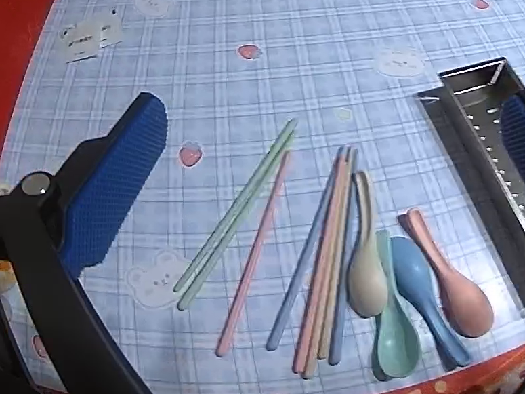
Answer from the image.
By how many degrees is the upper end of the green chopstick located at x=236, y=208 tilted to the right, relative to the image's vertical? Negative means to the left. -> 35
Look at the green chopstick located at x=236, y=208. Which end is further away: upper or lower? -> The upper end.
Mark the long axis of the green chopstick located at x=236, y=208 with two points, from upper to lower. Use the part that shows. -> x=297, y=120 and x=176, y=293
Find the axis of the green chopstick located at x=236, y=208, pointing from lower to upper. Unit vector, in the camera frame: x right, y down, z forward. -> x=0.52, y=-0.80, z=0.30
